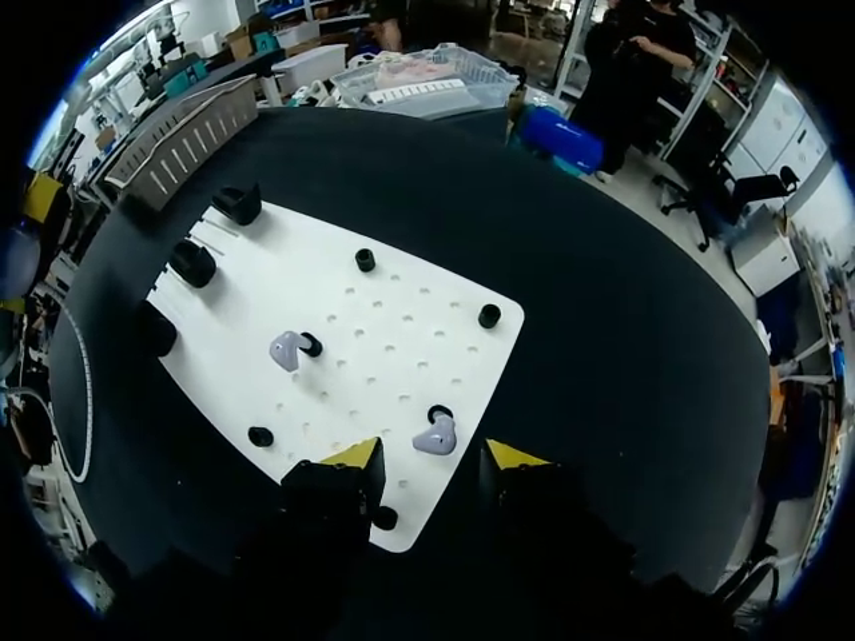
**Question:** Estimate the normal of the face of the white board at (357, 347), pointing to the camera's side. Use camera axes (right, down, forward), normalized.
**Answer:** x=0.00, y=-0.37, z=-0.93

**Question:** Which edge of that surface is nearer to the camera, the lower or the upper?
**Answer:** The lower edge

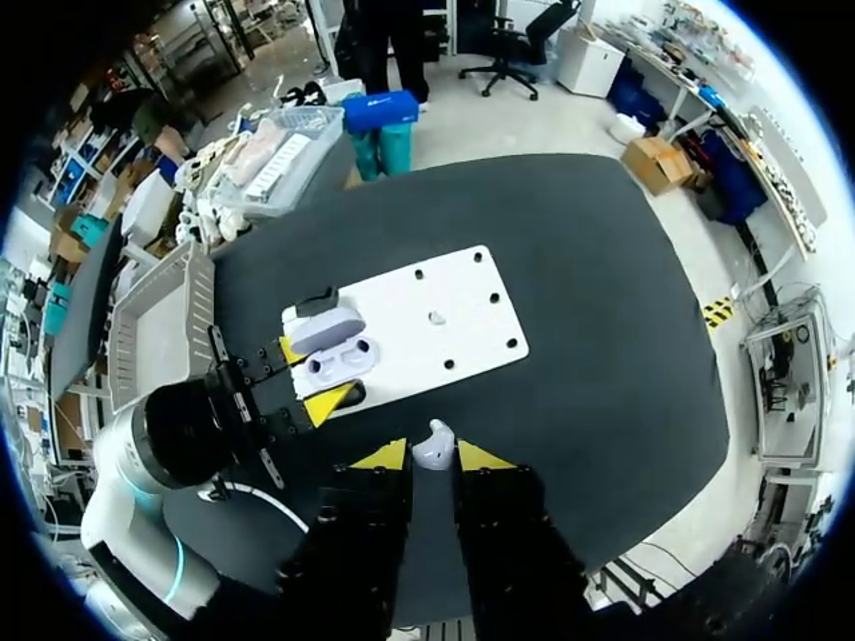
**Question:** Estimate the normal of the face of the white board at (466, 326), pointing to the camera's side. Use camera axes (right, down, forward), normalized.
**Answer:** x=-0.06, y=-0.27, z=-0.96

